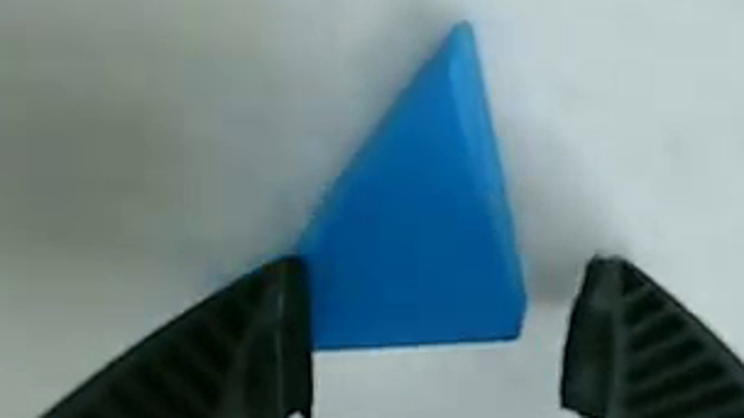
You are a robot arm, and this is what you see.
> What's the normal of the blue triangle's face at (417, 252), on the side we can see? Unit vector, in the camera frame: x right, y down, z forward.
(-0.16, 0.57, -0.80)
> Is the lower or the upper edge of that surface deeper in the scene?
lower
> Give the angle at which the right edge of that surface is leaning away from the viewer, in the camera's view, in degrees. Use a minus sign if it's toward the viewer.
-9
